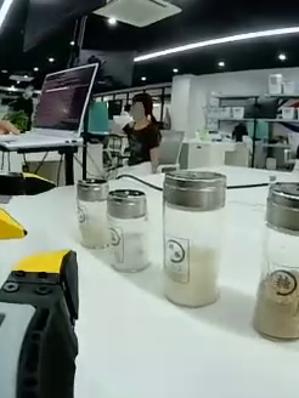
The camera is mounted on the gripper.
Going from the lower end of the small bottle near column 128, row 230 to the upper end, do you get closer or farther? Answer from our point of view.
closer
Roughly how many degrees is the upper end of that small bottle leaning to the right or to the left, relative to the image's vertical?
left by 1 degree
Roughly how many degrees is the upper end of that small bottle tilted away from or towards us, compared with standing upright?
away by 3 degrees
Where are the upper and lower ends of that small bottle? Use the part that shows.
column 129, row 189 and column 129, row 271
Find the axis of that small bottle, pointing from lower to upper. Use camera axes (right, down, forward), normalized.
x=0.05, y=-0.97, z=-0.22
